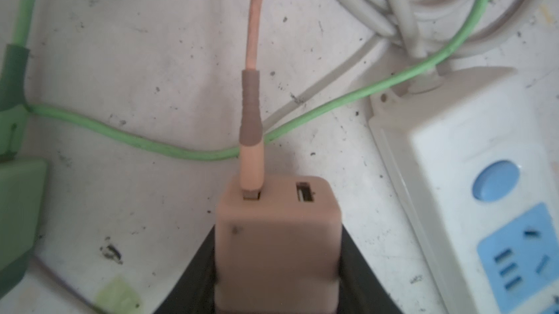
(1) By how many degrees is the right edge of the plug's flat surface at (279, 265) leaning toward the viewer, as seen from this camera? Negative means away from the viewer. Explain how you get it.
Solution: Normal (right, down, forward): [0.02, 0.28, -0.96]
Result: -1
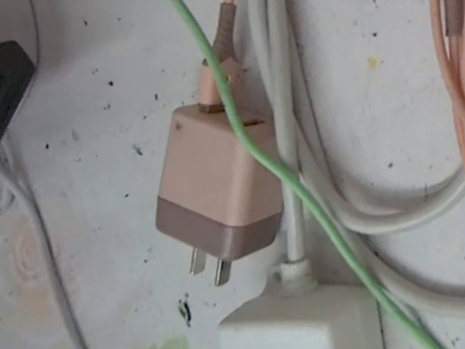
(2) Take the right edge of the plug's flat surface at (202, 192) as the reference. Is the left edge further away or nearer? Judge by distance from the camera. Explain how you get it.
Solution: Normal (right, down, forward): [-0.68, 0.18, -0.71]
Result: further away
